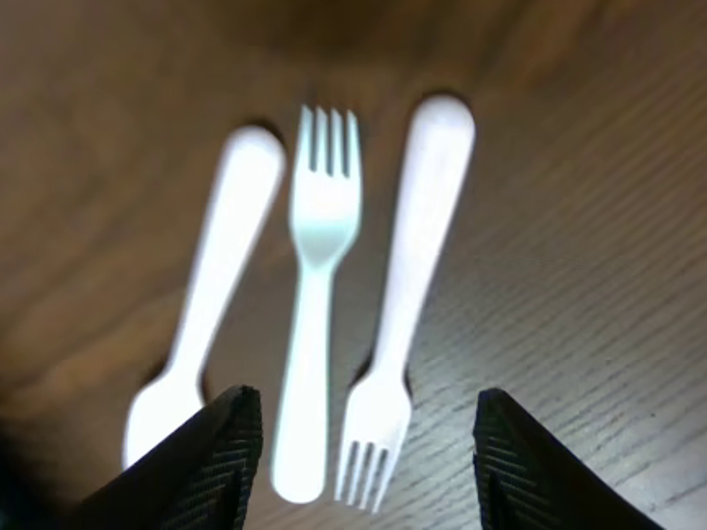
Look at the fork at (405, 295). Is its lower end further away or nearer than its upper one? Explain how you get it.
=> Ends: lower (356, 506); upper (451, 97)
Axis, upper to lower (right, down, forward): (-0.19, 0.94, 0.27)
Result: Further away
